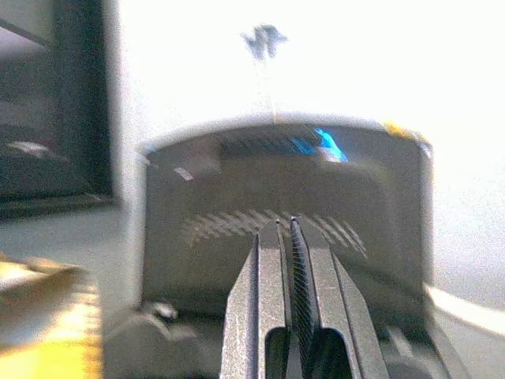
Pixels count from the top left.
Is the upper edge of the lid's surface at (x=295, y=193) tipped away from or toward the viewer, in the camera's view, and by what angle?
4° toward.
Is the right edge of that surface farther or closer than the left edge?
Closer.
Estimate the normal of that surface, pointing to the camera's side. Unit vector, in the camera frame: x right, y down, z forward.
[-0.28, 0.05, -0.96]
